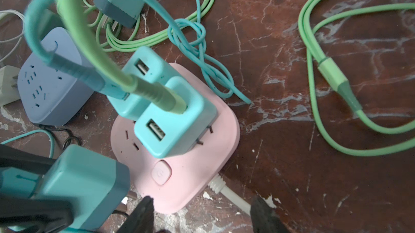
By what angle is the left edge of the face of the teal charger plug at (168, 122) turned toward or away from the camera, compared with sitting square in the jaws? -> 15° away from the camera
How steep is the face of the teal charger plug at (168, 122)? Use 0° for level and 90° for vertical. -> 5°
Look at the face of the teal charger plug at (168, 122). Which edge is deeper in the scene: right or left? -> the left edge
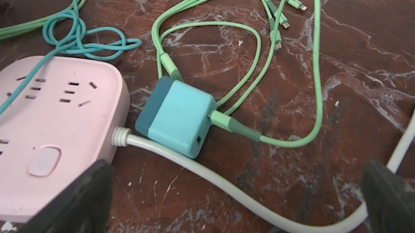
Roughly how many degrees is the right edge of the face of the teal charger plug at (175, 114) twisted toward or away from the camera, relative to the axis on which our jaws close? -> 5° toward the camera
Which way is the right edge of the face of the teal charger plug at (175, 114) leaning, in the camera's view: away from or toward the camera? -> toward the camera
